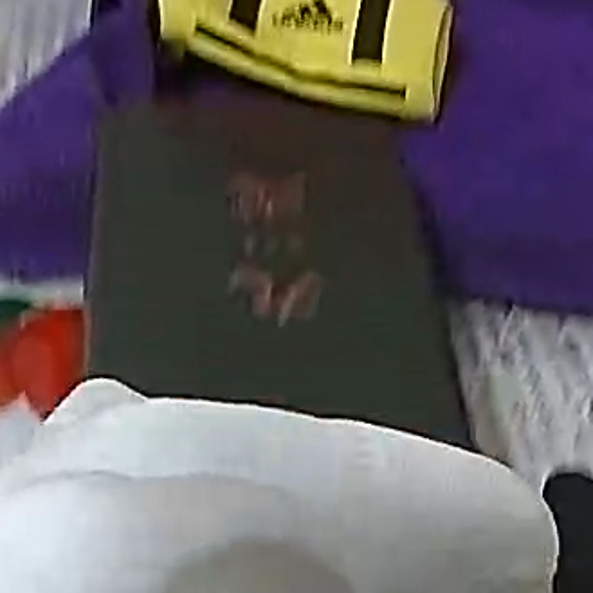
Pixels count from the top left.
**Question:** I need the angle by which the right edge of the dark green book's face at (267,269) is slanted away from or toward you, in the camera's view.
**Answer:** 11° away from me

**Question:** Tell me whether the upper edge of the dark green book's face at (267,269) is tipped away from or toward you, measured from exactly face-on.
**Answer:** away from me

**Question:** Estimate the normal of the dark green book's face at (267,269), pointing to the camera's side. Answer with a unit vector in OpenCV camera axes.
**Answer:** (0.15, -0.71, -0.68)

